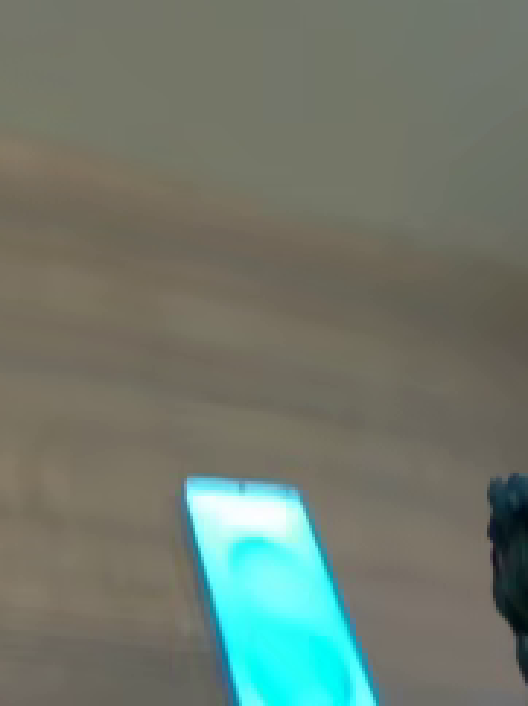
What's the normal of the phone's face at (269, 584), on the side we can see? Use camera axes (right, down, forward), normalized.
x=0.40, y=-0.69, z=-0.60
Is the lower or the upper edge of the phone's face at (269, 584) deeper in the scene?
The upper edge
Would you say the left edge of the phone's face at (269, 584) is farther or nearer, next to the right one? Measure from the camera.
Nearer
